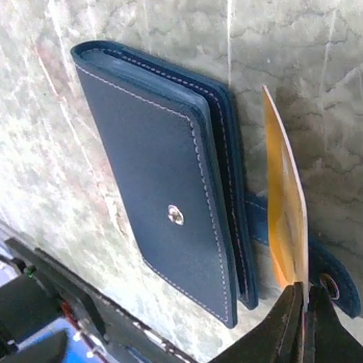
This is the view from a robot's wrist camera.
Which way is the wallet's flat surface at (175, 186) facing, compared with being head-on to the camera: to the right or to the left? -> Left
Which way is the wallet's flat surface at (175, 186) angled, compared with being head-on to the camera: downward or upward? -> Down
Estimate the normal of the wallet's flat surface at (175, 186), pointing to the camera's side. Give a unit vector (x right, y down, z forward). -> (-0.75, 0.46, -0.47)
